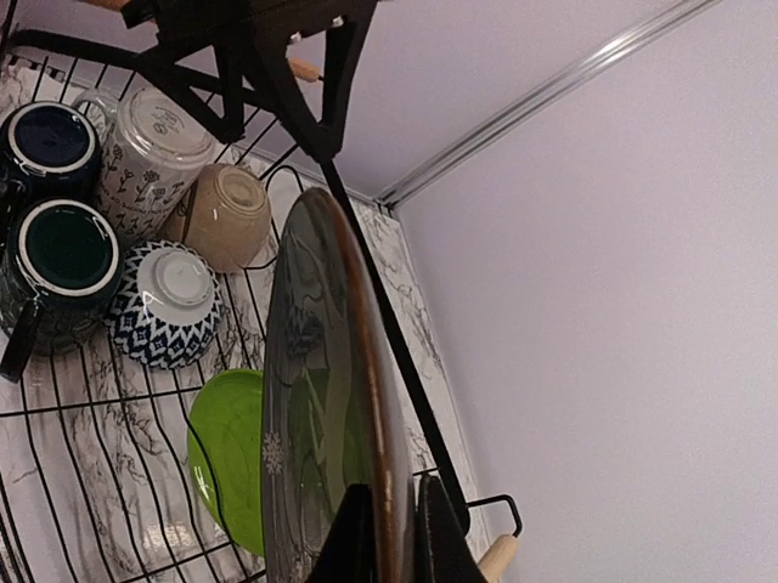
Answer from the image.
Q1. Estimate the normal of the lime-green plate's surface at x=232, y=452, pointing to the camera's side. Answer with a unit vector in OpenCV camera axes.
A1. x=-0.32, y=-0.06, z=-0.94

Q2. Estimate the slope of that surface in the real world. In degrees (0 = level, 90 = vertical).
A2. 74°

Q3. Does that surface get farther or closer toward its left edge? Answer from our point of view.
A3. farther

